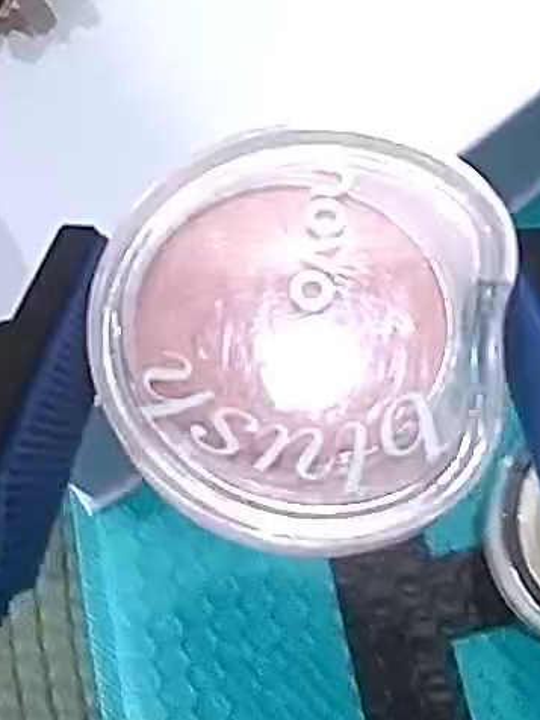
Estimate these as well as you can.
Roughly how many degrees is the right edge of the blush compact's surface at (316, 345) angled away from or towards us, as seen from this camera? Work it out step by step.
Normal (right, down, forward): x=0.04, y=-0.32, z=-0.95
Result: 5 deg away
